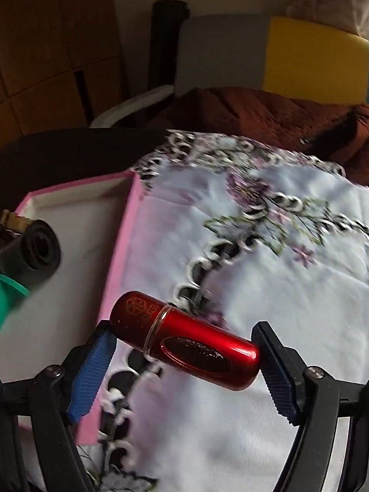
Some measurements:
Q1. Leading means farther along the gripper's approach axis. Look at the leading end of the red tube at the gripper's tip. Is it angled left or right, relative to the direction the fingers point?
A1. left

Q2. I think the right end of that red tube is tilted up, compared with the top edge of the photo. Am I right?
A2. nope

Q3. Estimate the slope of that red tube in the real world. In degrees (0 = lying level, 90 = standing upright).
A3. 6 degrees

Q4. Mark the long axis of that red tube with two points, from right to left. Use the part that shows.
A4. [257, 373] and [113, 306]

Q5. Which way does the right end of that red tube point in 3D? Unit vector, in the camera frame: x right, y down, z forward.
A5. x=0.90, y=0.36, z=-0.25

